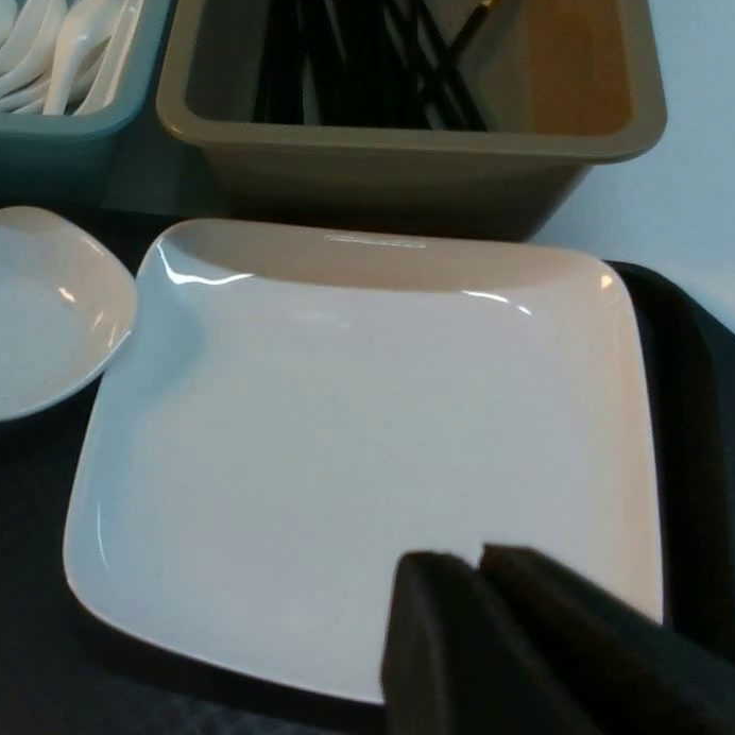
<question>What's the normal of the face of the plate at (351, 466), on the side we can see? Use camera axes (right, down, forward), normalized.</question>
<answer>x=0.08, y=-0.58, z=-0.81</answer>
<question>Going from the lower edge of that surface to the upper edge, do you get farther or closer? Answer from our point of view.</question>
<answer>farther</answer>
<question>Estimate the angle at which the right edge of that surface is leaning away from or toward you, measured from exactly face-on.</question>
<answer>away from me by 5°</answer>
